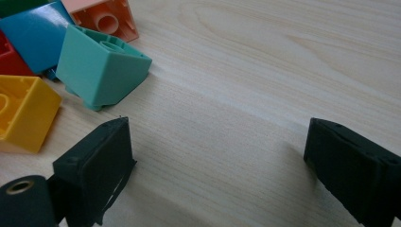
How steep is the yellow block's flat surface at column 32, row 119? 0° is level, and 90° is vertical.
89 degrees
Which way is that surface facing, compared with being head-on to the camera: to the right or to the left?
right
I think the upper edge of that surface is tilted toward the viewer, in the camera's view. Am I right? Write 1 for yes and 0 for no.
1
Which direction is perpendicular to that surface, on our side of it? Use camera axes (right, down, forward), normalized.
x=0.99, y=0.10, z=-0.03
